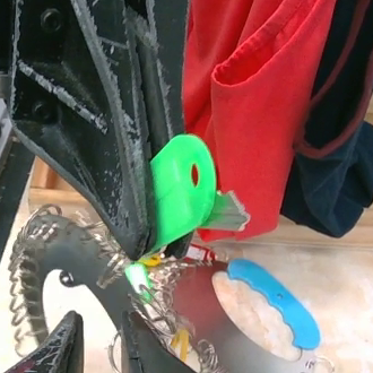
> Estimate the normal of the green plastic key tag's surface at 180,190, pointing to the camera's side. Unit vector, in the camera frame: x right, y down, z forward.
(-0.85, 0.05, -0.52)
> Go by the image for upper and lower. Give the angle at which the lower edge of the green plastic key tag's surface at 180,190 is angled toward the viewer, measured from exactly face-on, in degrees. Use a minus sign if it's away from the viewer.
-6
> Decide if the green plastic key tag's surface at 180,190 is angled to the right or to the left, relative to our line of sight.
left
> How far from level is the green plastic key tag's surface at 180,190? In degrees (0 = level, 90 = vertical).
80 degrees
